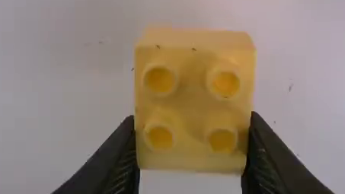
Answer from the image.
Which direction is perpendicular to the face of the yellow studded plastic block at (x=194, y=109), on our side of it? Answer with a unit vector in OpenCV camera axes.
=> x=-0.06, y=0.38, z=-0.92
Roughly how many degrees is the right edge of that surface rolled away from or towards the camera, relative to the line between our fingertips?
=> 0 degrees
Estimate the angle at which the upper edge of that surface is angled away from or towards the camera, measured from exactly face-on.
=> 25 degrees towards the camera
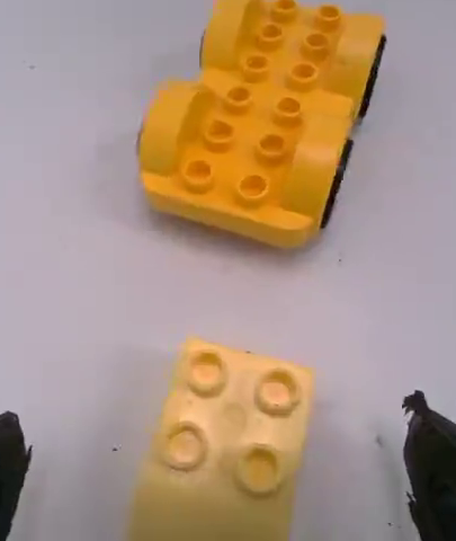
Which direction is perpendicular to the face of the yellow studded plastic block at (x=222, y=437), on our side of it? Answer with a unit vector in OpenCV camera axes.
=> x=-0.05, y=-0.42, z=-0.91
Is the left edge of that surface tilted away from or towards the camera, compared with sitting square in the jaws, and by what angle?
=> 4 degrees away from the camera
